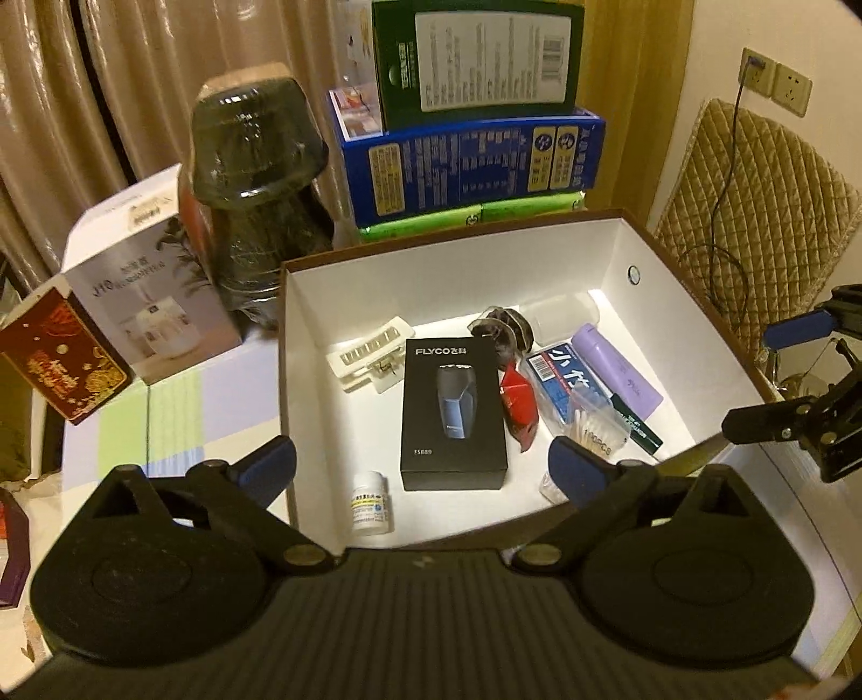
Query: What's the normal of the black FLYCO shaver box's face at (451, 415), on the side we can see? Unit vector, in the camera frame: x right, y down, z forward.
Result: x=-0.01, y=-0.61, z=-0.79
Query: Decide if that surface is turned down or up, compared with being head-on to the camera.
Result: Up
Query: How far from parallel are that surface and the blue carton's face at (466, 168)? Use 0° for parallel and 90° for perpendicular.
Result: 90°
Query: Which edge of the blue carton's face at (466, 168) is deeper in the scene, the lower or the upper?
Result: The lower edge
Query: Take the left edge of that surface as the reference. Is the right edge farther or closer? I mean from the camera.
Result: Farther
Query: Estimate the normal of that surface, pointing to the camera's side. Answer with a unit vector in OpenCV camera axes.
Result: x=0.28, y=0.75, z=-0.59
